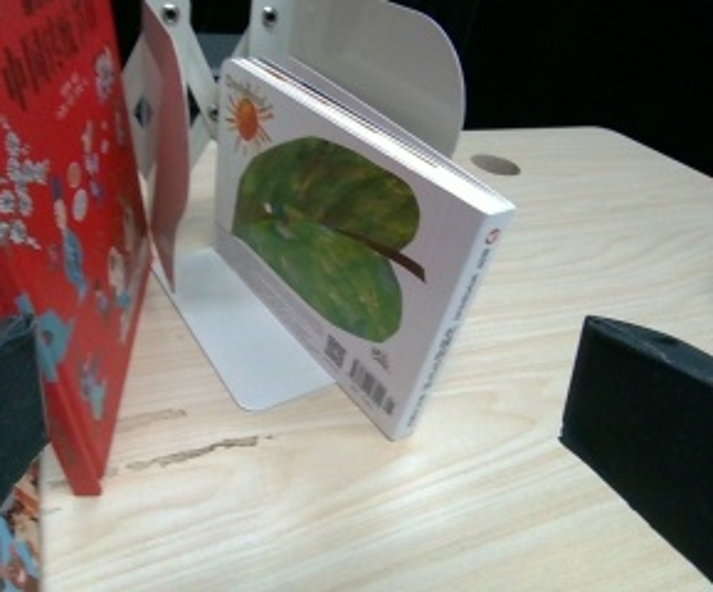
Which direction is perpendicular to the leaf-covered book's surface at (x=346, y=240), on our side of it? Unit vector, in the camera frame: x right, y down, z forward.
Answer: (-0.72, 0.30, -0.62)
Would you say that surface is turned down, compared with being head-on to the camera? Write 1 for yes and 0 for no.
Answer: 1
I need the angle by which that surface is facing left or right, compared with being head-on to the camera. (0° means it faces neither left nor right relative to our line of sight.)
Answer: left by 49°
